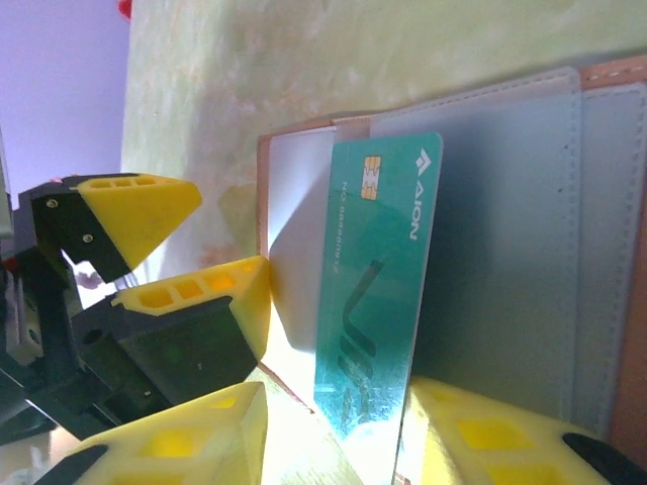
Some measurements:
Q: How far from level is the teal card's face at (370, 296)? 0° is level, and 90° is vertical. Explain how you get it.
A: Normal (right, down, forward): [-0.87, -0.01, -0.50]
Up: [-0.81, -0.02, -0.58]
Result: 6 degrees
